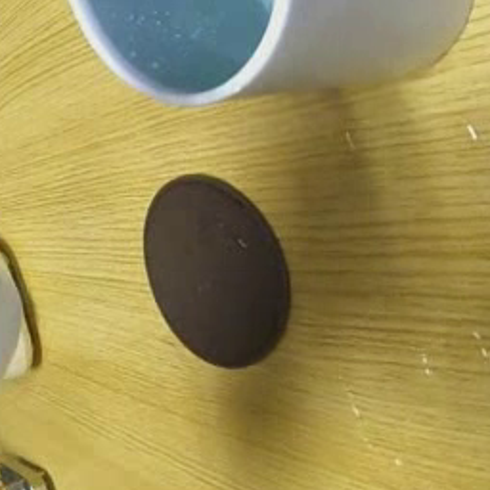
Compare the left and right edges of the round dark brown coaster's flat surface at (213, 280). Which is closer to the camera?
right
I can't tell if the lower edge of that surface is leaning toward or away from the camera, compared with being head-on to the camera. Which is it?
away
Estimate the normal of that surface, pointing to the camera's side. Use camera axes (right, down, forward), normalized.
x=-0.62, y=0.25, z=-0.75
